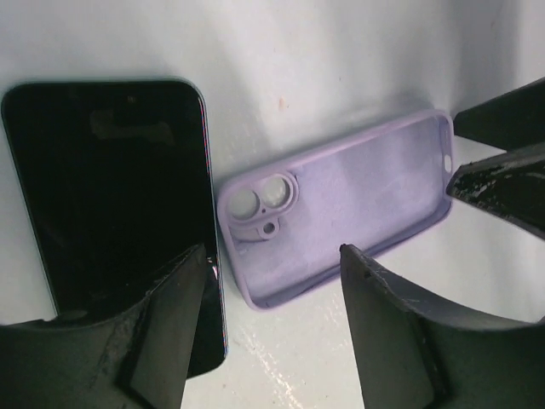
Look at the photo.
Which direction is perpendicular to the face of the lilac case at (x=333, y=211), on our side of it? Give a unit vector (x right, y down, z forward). x=0.41, y=0.25, z=-0.88
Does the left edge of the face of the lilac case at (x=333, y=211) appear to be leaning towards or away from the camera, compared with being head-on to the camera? Towards
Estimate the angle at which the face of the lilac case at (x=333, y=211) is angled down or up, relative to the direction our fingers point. Up by 34°
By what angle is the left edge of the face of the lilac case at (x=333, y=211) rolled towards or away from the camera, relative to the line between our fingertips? Towards by 25°
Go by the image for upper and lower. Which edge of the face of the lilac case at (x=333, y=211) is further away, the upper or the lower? Lower
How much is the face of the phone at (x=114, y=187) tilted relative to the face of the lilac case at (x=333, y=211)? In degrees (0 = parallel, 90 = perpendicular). 1°
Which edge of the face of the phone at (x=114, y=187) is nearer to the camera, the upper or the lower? Upper
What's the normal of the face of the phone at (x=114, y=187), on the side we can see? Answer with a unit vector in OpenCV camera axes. x=0.42, y=0.25, z=-0.88
